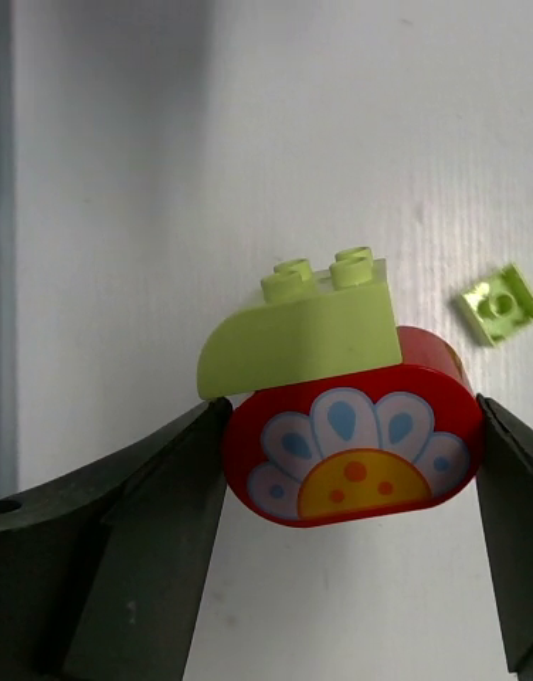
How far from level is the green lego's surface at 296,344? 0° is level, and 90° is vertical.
11 degrees

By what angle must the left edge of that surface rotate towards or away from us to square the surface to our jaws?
turn it 3 degrees towards us

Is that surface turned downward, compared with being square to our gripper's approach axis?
no

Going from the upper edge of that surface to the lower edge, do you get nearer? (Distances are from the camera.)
no

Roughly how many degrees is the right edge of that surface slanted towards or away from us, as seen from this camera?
11 degrees towards

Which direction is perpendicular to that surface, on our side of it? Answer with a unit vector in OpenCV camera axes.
(-0.24, 0.14, -0.96)

